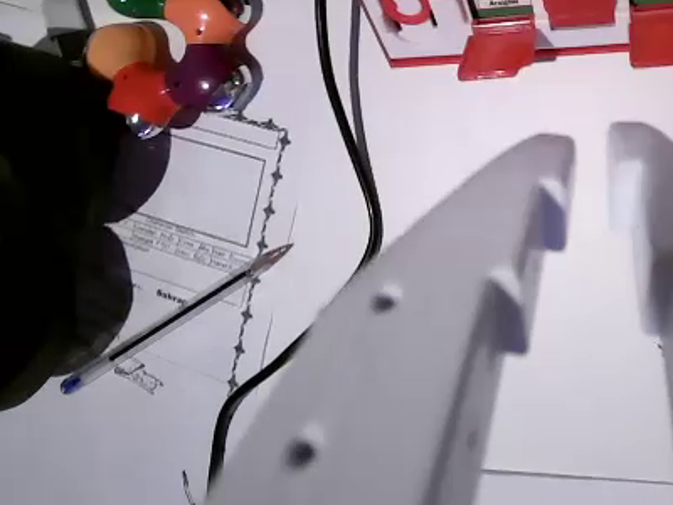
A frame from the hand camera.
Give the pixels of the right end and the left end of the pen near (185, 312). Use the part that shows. (290, 245) and (61, 390)
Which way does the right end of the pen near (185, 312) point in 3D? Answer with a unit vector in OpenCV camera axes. x=0.71, y=-0.43, z=-0.56
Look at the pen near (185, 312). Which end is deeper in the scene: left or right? left
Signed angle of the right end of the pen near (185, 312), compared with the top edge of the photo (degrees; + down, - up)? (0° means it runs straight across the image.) -32
